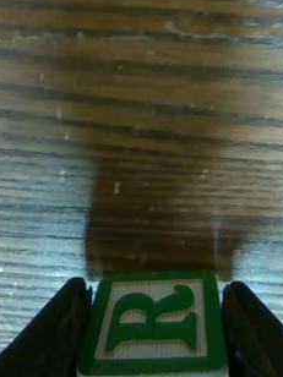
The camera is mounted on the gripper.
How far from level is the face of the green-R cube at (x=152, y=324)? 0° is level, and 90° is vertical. 89 degrees
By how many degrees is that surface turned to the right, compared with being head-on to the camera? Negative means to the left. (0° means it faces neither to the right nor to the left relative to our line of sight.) -7
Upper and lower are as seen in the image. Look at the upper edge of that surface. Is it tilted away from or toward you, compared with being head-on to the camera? away
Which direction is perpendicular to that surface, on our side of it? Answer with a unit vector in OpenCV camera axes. (-0.09, -0.90, -0.44)
